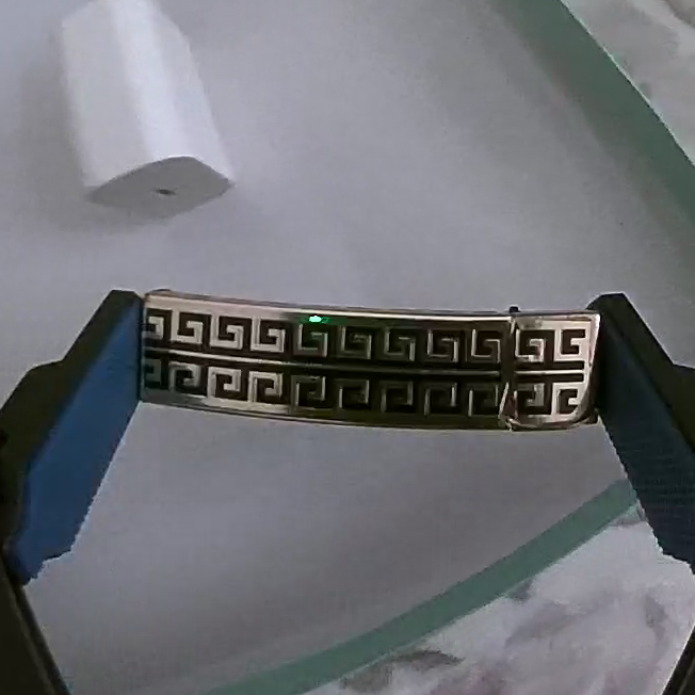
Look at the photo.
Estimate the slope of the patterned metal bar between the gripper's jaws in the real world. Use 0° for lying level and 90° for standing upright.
3°
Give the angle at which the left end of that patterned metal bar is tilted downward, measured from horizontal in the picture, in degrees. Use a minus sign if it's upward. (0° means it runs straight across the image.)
-4
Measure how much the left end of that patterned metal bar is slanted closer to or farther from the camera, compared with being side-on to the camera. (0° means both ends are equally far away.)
farther by 3°
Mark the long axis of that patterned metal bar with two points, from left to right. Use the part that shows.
<135, 341> and <599, 377>
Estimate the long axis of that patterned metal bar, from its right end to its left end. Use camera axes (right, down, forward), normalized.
x=-0.99, y=-0.08, z=0.07
